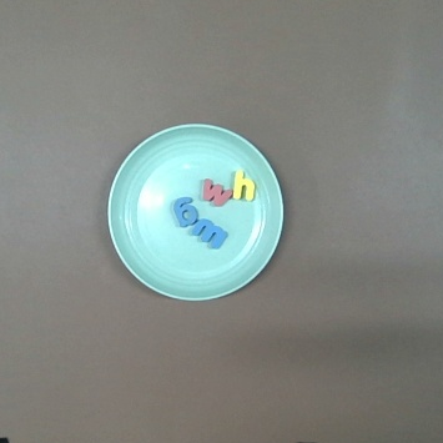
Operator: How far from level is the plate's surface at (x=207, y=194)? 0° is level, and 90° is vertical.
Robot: 1 degree
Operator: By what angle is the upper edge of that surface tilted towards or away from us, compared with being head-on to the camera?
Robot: away by 3 degrees
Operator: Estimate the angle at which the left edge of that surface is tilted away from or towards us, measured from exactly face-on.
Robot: towards by 1 degree
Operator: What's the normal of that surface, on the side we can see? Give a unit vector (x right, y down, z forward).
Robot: [0.05, 0.00, -1.00]
